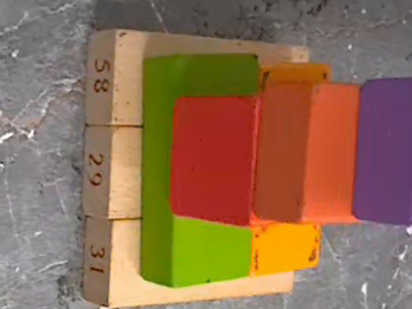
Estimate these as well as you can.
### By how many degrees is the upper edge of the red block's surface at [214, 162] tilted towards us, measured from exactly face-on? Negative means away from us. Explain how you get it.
Normal (right, down, forward): x=-0.75, y=0.01, z=-0.66
Result: 2

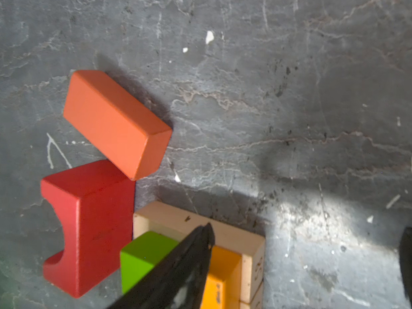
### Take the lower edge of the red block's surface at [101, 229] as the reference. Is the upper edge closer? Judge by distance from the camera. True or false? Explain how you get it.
Normal (right, down, forward): x=0.74, y=0.34, z=-0.57
Result: True

